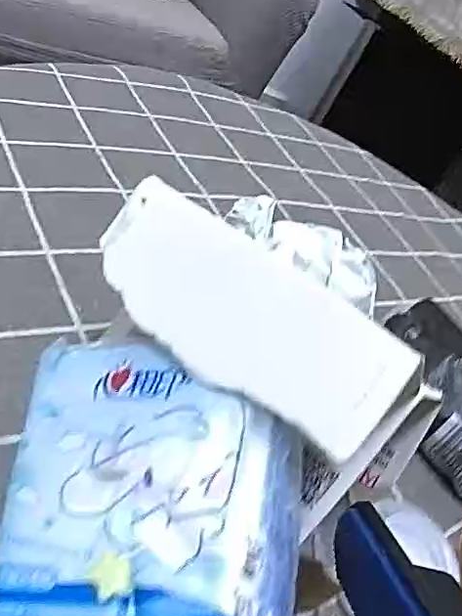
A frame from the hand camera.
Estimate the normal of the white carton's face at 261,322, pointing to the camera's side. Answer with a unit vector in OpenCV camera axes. (-0.33, -0.34, -0.88)
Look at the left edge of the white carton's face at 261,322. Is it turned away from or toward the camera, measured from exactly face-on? away from the camera
